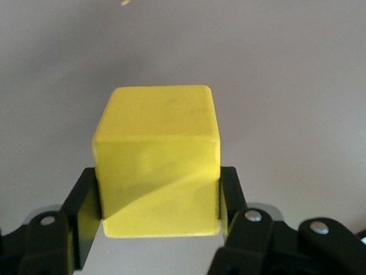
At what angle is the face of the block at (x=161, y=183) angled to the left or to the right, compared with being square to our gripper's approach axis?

Left by 3 degrees.

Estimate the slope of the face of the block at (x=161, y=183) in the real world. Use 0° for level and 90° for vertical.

11 degrees.

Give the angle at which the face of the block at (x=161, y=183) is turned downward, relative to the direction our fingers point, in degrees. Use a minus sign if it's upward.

9

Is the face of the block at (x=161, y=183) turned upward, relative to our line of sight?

No.

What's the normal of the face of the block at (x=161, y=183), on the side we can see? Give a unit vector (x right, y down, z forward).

x=-0.04, y=0.48, z=-0.88

